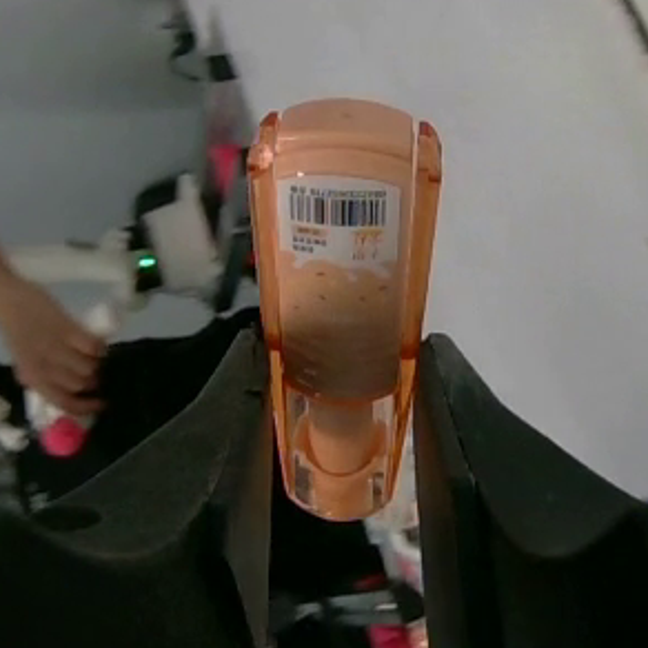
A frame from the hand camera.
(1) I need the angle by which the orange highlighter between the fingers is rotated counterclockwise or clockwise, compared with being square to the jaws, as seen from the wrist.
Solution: 2 degrees clockwise.
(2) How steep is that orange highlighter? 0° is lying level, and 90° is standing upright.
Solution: 1 degree.
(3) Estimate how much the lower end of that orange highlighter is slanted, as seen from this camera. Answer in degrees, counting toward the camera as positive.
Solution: -43
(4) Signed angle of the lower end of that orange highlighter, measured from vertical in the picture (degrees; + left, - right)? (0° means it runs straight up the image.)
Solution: 2
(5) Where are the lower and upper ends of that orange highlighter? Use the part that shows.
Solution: (337, 520) and (351, 100)
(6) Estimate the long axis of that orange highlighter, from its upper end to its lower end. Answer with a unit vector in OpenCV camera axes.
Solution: (-0.01, 0.75, 0.66)
